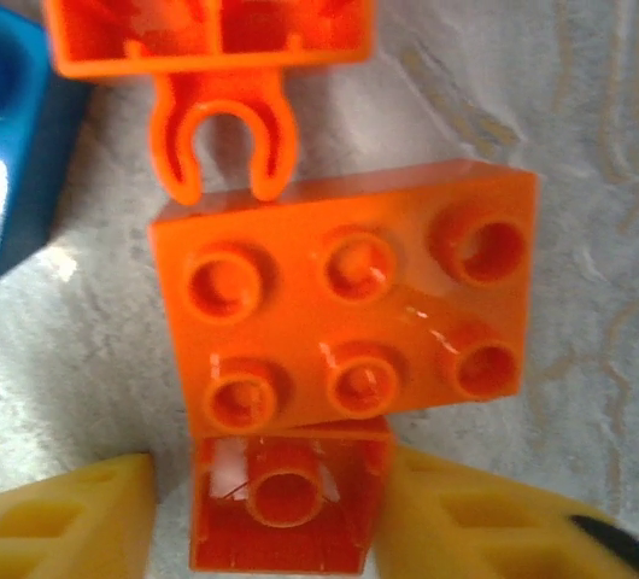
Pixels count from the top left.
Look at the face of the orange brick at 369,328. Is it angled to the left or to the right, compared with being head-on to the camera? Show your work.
Normal (right, down, forward): x=0.18, y=0.31, z=-0.93
Result: to the right
